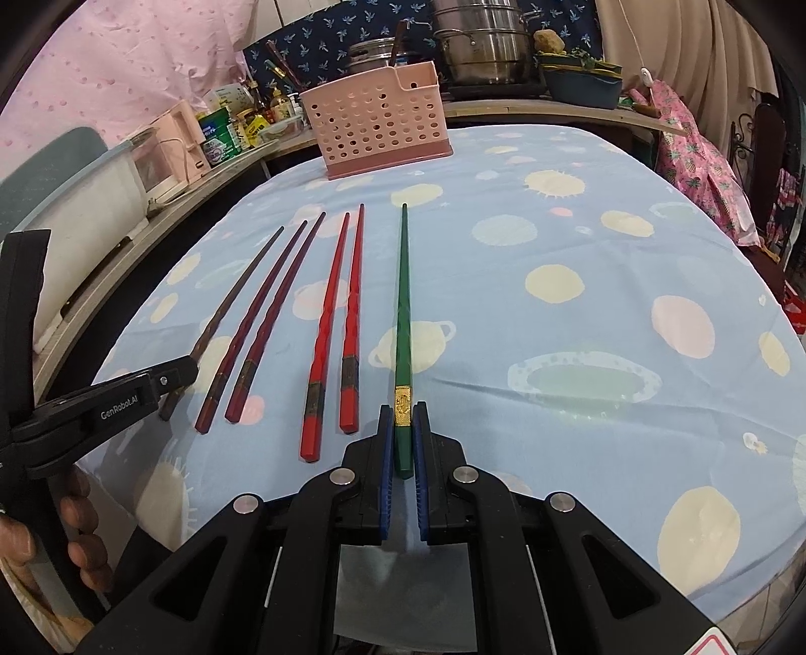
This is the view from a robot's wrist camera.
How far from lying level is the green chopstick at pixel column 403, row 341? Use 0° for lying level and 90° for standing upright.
2°
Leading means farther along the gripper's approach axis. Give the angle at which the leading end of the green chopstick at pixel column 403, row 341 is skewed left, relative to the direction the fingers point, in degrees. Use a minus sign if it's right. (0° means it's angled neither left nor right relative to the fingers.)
0
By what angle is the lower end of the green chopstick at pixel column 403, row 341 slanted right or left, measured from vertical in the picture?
0°
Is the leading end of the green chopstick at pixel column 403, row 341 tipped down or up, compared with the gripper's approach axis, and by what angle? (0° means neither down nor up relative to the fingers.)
up by 31°
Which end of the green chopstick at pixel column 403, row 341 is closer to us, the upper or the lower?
lower
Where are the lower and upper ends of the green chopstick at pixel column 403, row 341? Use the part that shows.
column 402, row 478 and column 404, row 203
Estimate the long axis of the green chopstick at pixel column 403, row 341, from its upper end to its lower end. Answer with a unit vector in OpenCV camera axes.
x=-0.01, y=0.69, z=-0.72
